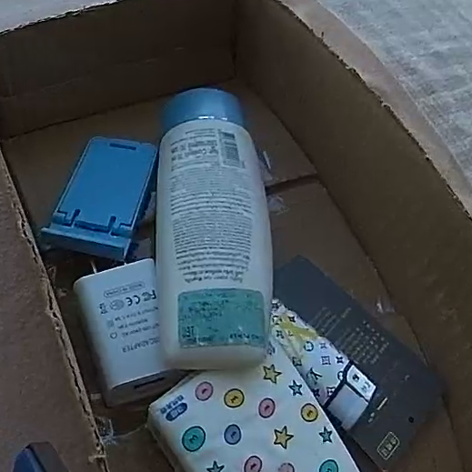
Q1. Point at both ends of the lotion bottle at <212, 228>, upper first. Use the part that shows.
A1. <198, 89> and <212, 368>

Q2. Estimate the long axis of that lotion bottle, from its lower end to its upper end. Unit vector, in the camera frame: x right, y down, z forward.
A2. [-0.05, -0.76, 0.65]

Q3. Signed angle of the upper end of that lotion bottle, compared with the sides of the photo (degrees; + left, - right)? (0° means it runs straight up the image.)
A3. 3

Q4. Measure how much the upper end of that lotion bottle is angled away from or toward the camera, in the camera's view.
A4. away by 44°

